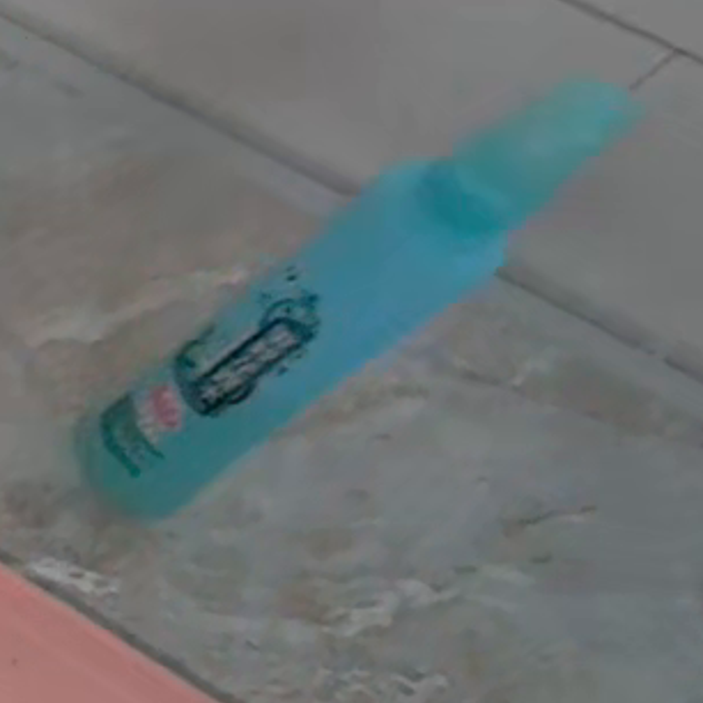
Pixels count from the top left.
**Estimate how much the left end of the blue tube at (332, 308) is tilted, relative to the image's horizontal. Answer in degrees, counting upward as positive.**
-38

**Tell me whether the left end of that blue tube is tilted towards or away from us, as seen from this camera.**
away from us

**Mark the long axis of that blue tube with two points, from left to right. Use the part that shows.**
(99, 495) and (615, 85)

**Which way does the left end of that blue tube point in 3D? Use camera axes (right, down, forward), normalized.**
[-0.55, 0.52, 0.66]

